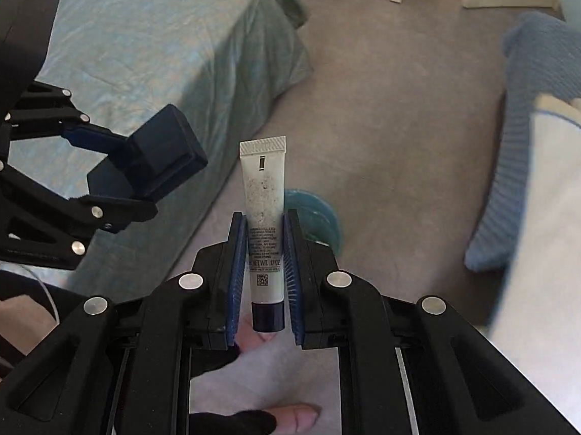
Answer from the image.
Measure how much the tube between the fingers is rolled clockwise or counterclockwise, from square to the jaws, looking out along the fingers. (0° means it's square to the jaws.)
2 degrees counterclockwise

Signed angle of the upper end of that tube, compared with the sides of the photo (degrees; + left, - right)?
2

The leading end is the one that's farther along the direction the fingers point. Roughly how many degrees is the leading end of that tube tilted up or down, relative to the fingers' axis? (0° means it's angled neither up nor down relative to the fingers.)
60 degrees up

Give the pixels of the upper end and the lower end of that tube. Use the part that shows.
261,137 and 268,332

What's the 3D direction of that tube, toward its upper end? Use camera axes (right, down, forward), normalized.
[-0.05, -1.00, 0.04]

